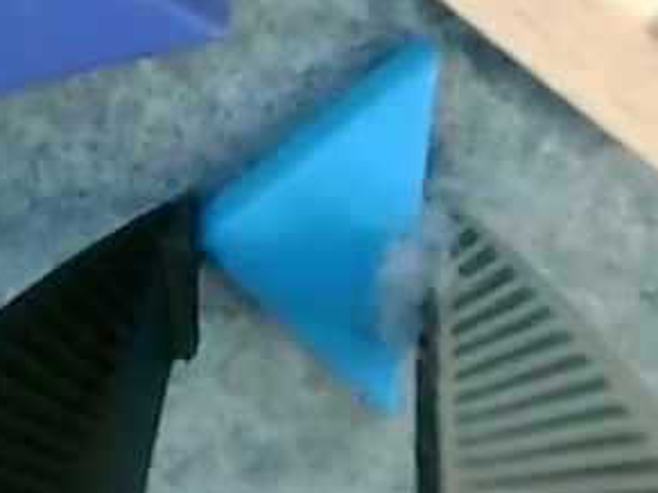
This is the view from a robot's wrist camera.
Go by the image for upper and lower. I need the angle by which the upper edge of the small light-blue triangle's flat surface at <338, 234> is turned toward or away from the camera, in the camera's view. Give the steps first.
Normal (right, down, forward): (0.03, 0.60, -0.80)
Result: toward by 36°
